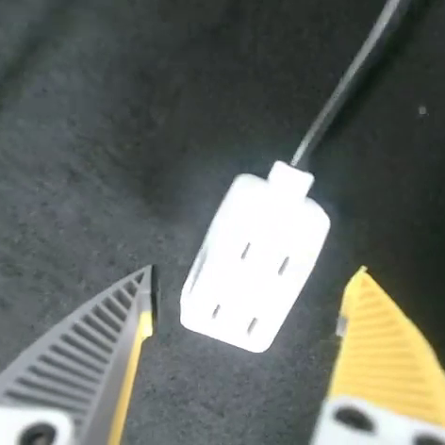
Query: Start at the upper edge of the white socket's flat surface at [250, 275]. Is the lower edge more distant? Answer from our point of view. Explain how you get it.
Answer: Normal (right, down, forward): (0.01, 0.27, -0.96)
Result: Yes
